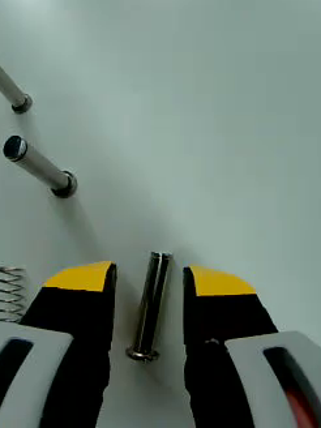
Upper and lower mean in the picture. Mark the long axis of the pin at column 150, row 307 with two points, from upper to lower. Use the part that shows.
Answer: column 159, row 252 and column 140, row 361
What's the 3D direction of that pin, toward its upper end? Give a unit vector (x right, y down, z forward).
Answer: (0.14, -0.97, 0.22)
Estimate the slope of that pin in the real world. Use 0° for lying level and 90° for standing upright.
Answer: 3°
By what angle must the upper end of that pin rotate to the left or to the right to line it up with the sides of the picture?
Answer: turn it 10° left
